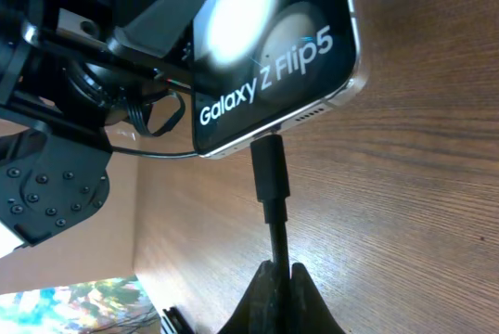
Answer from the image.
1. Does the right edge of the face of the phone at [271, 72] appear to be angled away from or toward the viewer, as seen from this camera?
toward
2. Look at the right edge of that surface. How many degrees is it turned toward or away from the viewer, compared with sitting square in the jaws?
39° toward
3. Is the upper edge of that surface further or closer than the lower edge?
further
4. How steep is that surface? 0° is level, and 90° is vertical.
12°
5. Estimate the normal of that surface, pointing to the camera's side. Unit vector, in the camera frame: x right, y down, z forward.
[-0.72, -0.09, -0.68]
